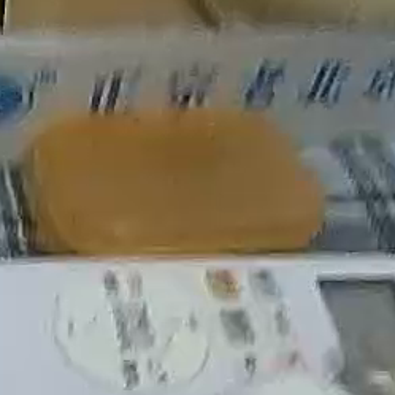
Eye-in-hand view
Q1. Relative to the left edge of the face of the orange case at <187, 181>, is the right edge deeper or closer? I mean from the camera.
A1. Deeper.

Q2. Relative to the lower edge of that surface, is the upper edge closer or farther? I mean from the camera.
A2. Farther.

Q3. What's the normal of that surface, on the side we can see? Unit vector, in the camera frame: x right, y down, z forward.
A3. (0.30, -0.67, -0.68)

